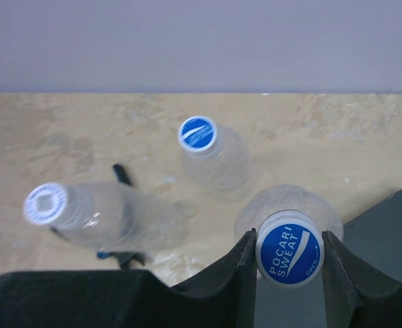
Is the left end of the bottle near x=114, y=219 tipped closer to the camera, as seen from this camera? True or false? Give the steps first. Ends: left x=25, y=200; right x=185, y=235
Axis, right to left (right, down, forward): [-0.40, -0.33, -0.86]
Result: true
